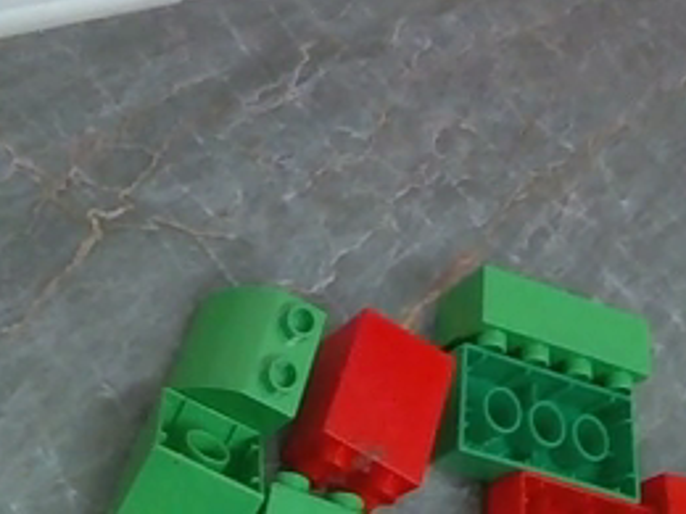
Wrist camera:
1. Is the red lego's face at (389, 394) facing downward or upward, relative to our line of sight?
upward
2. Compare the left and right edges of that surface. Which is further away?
the right edge
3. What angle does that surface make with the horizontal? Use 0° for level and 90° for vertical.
1°
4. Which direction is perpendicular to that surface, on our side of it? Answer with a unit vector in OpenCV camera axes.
(0.41, -0.35, -0.84)
